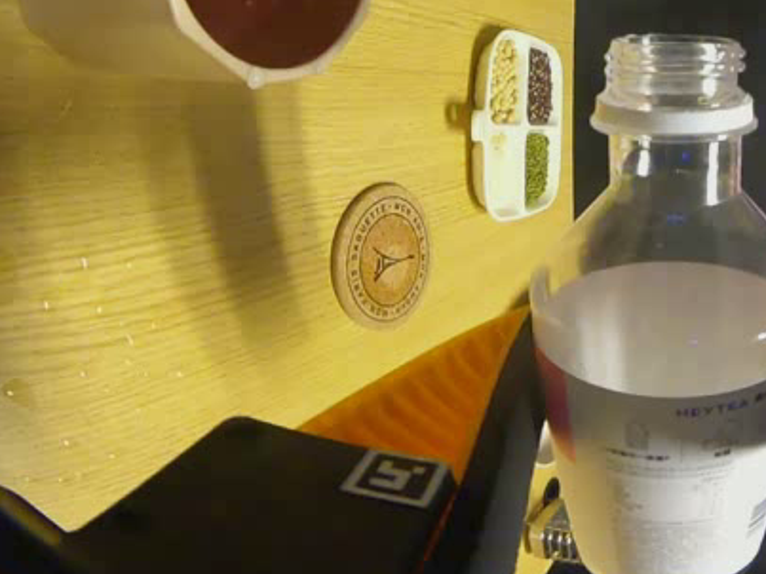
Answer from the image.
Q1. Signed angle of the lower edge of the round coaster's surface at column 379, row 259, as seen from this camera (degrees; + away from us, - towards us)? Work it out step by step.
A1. Normal (right, down, forward): (0.76, 0.11, -0.64)
Result: 8

